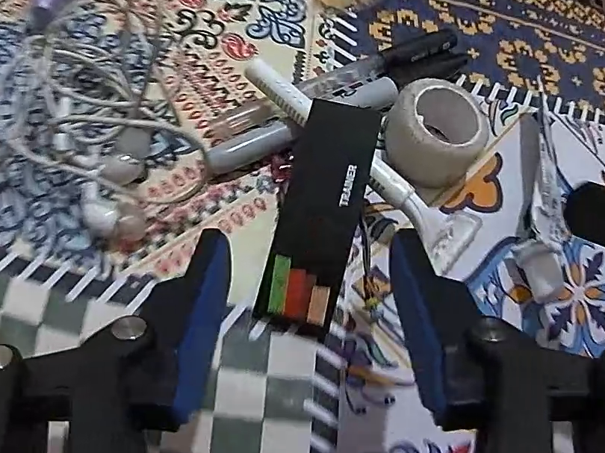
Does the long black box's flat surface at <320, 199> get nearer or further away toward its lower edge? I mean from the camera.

nearer

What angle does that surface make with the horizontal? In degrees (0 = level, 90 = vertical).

22 degrees

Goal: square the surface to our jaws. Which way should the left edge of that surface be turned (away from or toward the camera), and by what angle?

turn it toward the camera by 5 degrees

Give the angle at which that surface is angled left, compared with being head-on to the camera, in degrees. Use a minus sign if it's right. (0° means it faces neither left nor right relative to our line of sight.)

3

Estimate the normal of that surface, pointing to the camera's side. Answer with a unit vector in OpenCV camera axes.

(-0.09, -0.12, -0.99)

